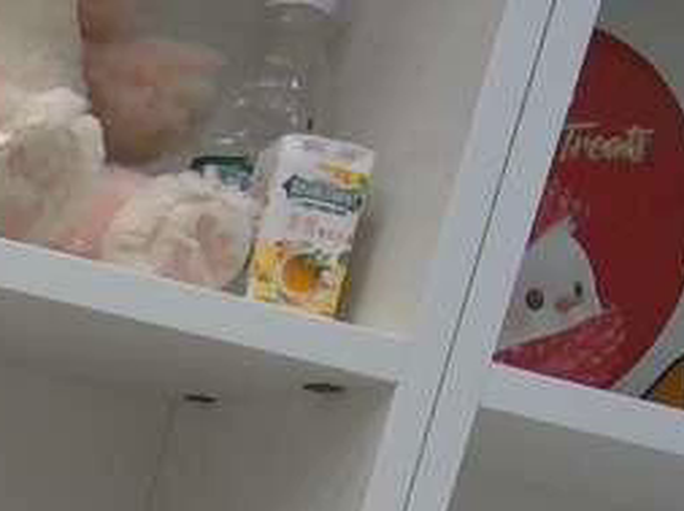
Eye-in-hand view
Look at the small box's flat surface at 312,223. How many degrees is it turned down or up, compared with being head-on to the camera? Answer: Up by 12°.
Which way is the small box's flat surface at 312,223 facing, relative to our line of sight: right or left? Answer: Right.
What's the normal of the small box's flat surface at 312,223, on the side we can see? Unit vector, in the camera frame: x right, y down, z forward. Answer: [0.39, -0.17, -0.91]
